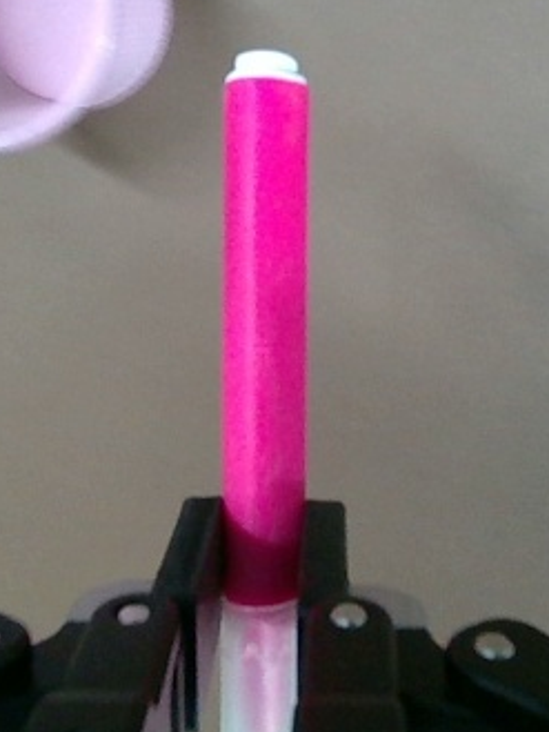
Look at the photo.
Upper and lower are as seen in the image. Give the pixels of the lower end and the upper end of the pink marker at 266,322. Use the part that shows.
262,604 and 270,52
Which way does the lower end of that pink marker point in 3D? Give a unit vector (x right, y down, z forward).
x=-0.01, y=0.99, z=0.13
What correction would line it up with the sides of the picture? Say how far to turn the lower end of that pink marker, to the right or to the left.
Turn it 1 deg right
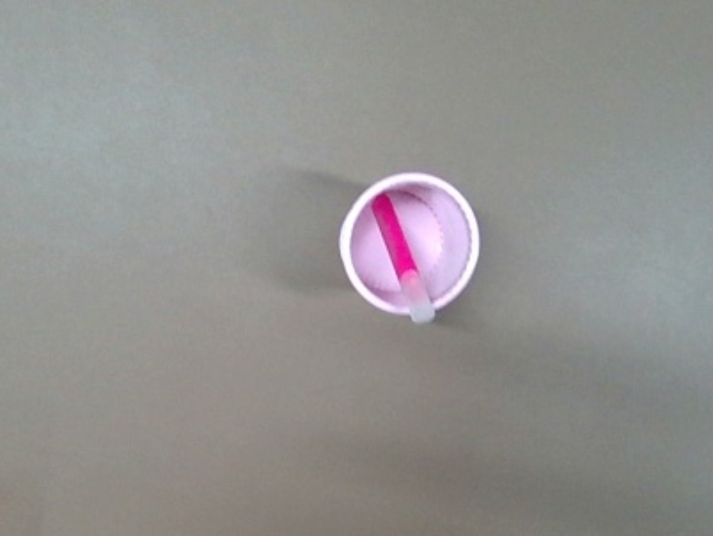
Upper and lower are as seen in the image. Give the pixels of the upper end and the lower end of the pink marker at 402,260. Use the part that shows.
377,195 and 426,322
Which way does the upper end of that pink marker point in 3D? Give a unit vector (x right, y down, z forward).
x=-0.24, y=-0.69, z=0.68
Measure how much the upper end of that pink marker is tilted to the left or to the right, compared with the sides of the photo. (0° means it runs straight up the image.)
21 deg left
